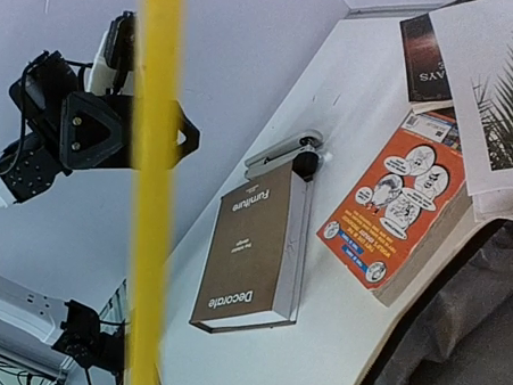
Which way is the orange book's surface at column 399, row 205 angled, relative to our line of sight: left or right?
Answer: left
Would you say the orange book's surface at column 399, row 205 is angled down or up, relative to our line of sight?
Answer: up
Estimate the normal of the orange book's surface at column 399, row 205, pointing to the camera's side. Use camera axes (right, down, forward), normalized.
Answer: (-0.69, -0.53, -0.49)
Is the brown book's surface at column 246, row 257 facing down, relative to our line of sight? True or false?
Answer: false
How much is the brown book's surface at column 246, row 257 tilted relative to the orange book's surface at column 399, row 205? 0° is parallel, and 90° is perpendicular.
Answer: 2 deg
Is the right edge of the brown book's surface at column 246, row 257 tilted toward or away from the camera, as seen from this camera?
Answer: toward the camera
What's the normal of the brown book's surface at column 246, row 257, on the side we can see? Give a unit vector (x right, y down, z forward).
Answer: (-0.69, -0.52, -0.51)
